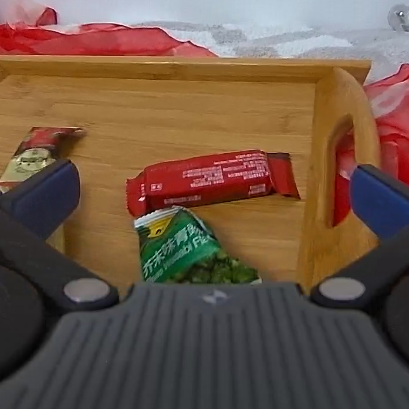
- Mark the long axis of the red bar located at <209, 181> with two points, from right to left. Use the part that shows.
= <294, 166> and <124, 192>
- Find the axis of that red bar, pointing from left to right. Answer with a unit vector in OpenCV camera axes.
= (0.99, -0.15, 0.03)
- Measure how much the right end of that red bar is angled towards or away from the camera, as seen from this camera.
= 3° away
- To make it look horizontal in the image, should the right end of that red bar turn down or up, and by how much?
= Turn it 9° down
